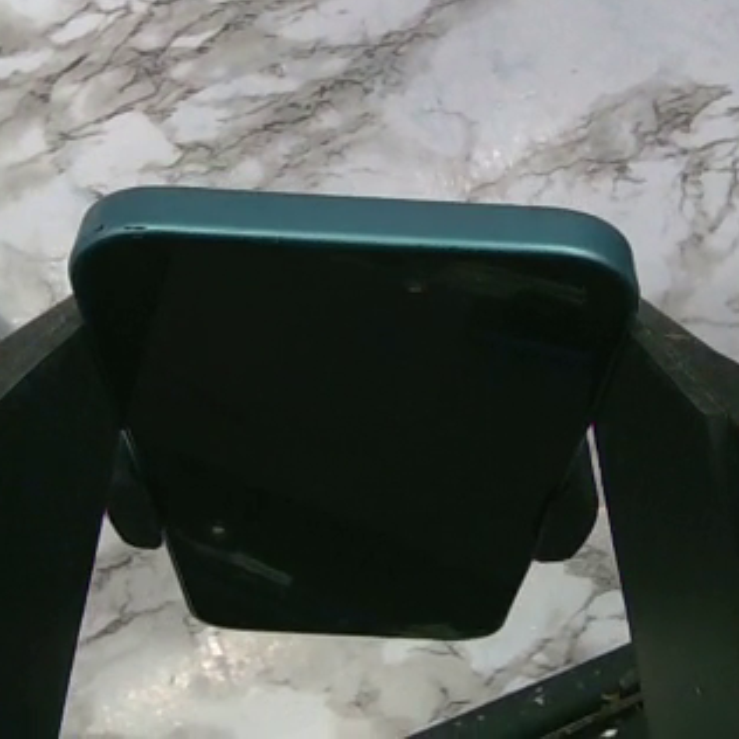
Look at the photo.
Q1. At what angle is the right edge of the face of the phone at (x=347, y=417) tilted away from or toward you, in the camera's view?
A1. Toward by 6°.

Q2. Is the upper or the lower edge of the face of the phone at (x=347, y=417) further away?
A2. Lower.

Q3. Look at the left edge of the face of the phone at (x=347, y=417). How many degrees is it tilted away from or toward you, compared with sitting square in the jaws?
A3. Away by 1°.

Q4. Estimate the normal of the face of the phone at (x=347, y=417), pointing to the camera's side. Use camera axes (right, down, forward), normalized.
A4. [-0.04, 0.79, -0.61]

